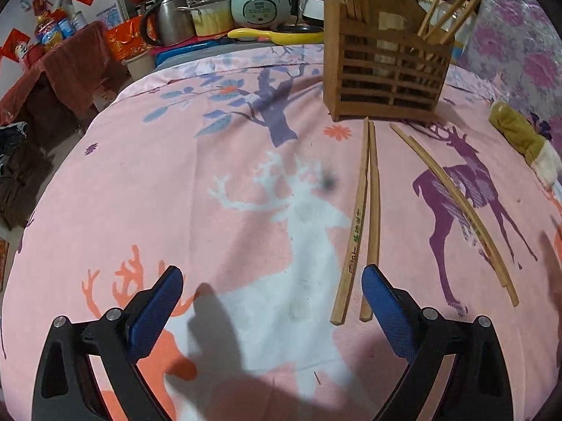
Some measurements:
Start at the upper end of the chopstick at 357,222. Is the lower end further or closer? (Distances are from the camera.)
closer
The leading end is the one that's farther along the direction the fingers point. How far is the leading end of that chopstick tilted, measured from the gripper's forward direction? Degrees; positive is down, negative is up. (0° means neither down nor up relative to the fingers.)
-40
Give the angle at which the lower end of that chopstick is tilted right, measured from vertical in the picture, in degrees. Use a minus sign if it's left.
-8
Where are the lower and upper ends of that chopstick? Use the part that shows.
336,325 and 365,118
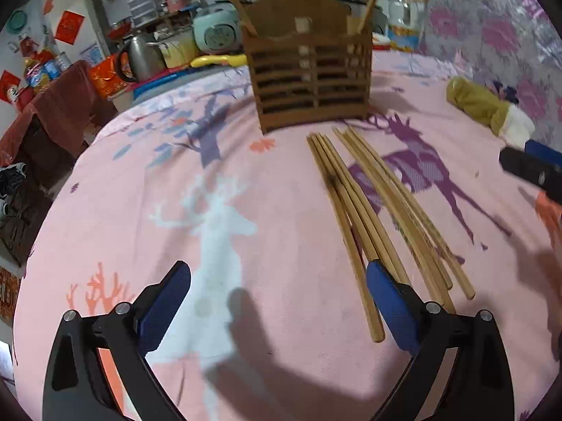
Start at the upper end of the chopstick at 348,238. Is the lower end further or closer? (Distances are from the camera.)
closer
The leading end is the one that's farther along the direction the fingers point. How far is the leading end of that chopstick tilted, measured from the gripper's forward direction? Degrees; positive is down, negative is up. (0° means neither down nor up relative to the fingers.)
-34
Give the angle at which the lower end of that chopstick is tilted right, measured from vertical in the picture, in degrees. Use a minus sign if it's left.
18
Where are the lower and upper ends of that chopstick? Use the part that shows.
377,342 and 310,135
